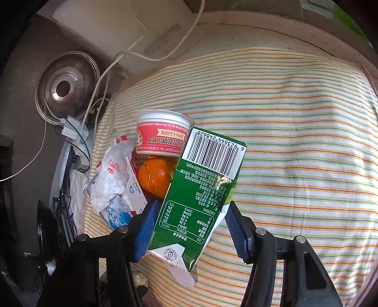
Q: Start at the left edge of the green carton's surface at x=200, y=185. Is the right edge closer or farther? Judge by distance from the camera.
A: closer
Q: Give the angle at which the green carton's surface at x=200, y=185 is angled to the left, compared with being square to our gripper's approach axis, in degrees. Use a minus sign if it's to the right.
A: 14
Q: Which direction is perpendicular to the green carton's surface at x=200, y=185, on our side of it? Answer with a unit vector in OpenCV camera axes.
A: (-0.24, -0.15, -0.96)
